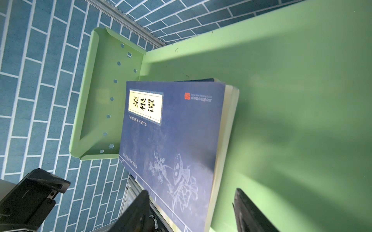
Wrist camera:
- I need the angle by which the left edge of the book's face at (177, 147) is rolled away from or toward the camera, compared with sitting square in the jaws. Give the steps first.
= Normal (right, down, forward): [-0.71, -0.07, -0.70]
Line between the fingertips: [1.00, 0.00, -0.01]
Result: 44 degrees away from the camera.
